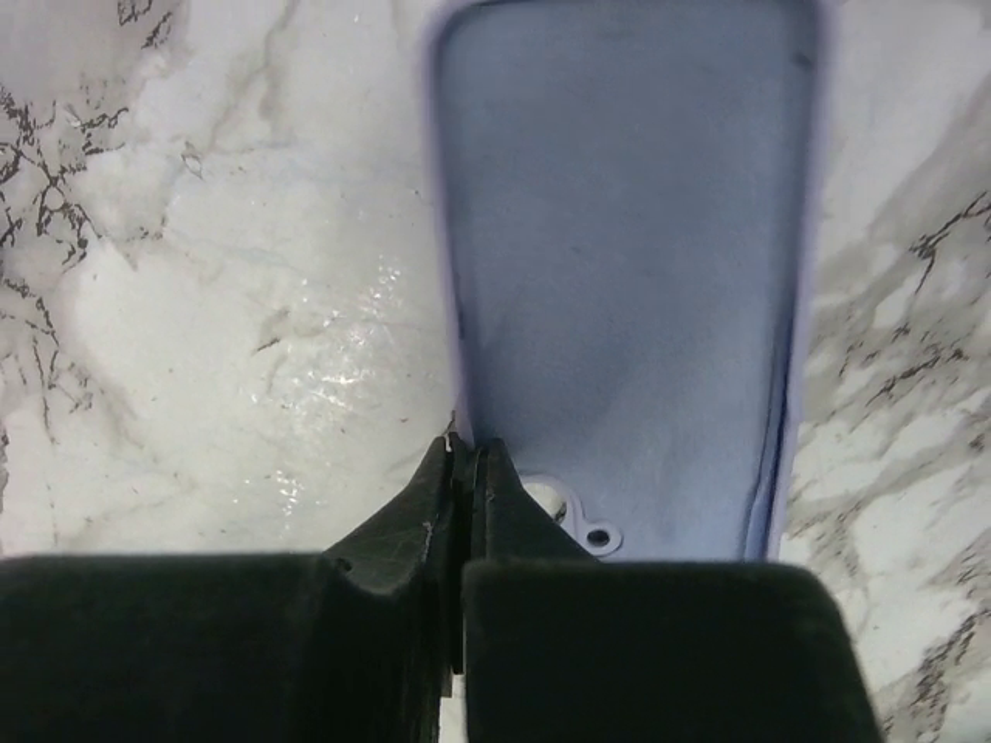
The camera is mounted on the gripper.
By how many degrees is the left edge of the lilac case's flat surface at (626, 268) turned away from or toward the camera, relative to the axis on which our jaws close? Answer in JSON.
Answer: {"direction": "away", "degrees": 3}
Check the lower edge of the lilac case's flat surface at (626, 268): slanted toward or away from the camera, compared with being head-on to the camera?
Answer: away
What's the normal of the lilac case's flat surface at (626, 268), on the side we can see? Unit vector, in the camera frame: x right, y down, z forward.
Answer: (-0.07, 0.37, -0.93)
